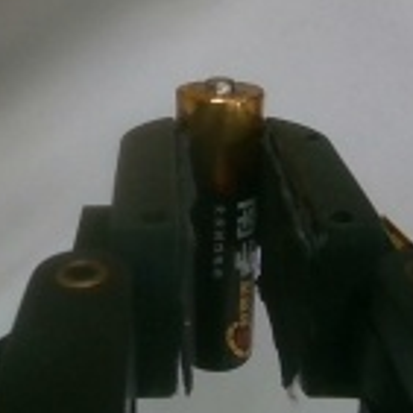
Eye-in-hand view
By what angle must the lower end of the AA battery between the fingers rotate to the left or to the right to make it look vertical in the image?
0°

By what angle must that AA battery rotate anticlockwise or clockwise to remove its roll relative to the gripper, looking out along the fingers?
turn it 2° clockwise

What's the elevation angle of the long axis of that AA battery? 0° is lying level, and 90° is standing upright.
41°

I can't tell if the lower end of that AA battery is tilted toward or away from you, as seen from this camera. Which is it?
away from me

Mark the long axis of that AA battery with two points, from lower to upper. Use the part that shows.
226,370 and 225,77

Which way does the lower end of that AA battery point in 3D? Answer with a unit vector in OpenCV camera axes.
x=0.01, y=0.92, z=0.39

